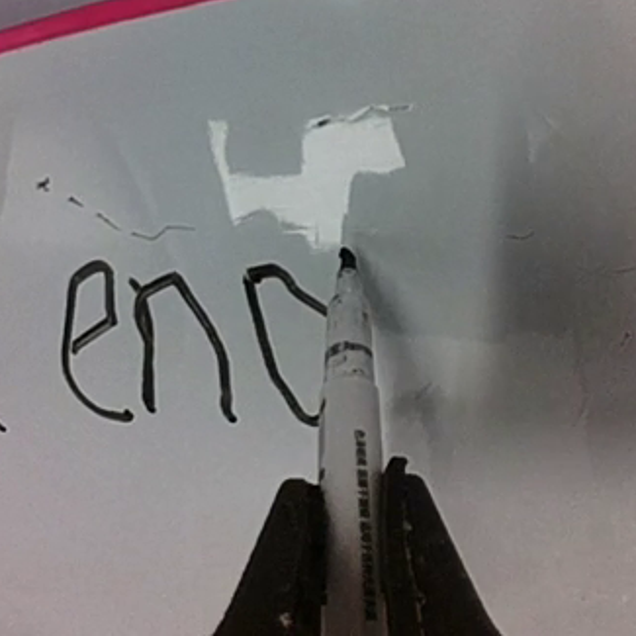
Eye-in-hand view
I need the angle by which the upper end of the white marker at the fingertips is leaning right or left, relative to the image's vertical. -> 0°.
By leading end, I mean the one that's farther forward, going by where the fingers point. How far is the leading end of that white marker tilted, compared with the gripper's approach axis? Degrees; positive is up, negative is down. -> -4
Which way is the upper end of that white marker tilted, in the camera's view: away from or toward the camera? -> Away.
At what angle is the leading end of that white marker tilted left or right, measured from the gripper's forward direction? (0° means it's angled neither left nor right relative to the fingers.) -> 0°.
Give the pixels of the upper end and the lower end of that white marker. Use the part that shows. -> 348,249 and 351,635
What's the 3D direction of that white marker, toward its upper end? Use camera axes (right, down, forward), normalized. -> x=0.04, y=-0.58, z=0.82
